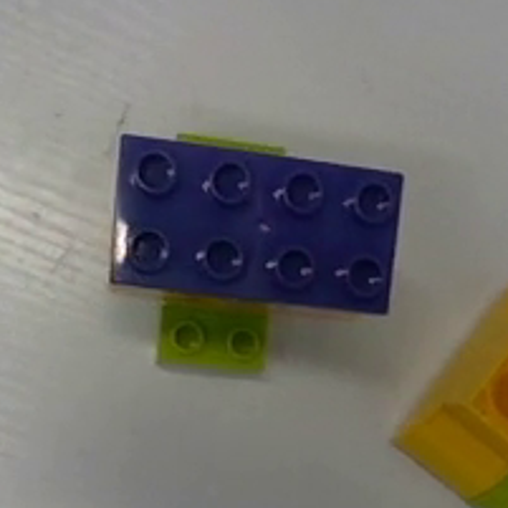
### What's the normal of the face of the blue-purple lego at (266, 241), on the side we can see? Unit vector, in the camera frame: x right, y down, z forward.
x=0.19, y=-0.08, z=-0.98

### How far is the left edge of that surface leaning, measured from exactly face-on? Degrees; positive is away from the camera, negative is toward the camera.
-12

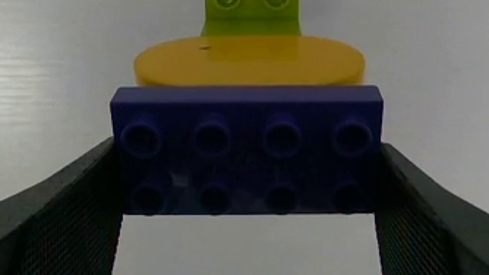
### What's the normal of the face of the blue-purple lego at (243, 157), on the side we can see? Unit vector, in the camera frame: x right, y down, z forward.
x=-0.03, y=0.41, z=-0.91

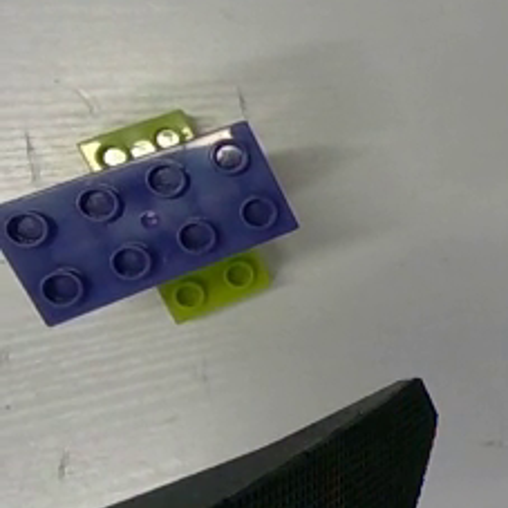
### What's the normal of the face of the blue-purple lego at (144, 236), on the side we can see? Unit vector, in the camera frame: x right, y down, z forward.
x=-0.01, y=0.06, z=-1.00

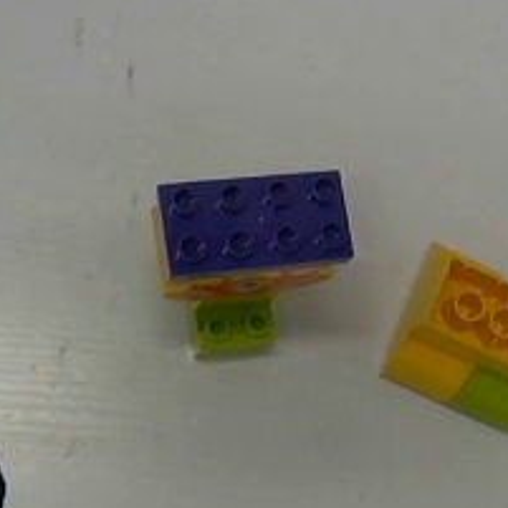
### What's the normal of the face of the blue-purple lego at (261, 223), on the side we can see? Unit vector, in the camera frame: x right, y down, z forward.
x=0.19, y=-0.22, z=-0.96

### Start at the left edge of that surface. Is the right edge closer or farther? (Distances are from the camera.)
Farther

